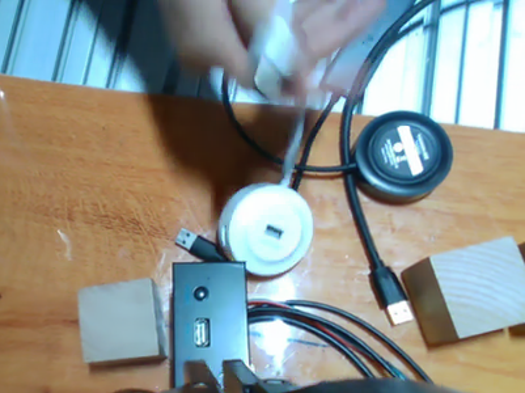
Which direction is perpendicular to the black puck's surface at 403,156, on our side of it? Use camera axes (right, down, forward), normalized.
(0.06, -0.33, -0.94)
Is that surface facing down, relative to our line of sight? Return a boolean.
false
